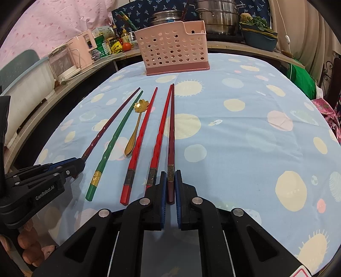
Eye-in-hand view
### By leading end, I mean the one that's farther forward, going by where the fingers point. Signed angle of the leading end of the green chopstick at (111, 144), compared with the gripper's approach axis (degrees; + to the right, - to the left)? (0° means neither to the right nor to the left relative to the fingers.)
9

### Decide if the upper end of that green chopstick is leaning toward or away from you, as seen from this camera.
away

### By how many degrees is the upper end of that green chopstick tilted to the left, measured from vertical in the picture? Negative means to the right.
-26

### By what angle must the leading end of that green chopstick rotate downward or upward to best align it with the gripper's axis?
turn it down by 35°

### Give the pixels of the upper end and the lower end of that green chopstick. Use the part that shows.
(142, 90) and (88, 200)

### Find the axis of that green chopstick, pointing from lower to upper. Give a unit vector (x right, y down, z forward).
[0.14, -0.73, 0.66]

